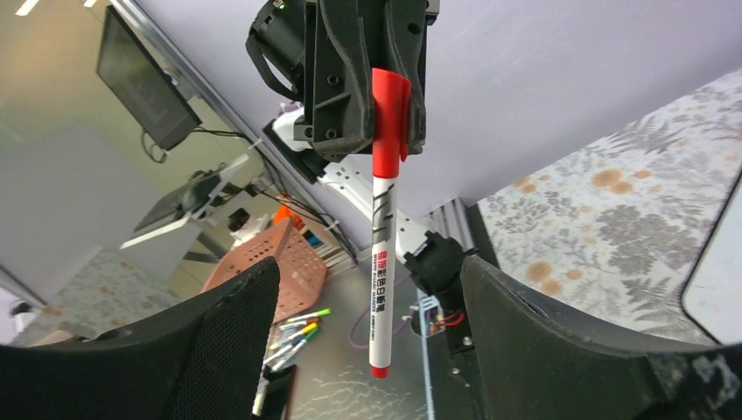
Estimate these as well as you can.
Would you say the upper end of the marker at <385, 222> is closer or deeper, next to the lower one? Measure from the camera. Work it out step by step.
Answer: Ends: upper <391, 69>; lower <378, 378>
Axis, lower to upper (right, down, forward): (0.03, -0.96, -0.29)
Result: Closer.
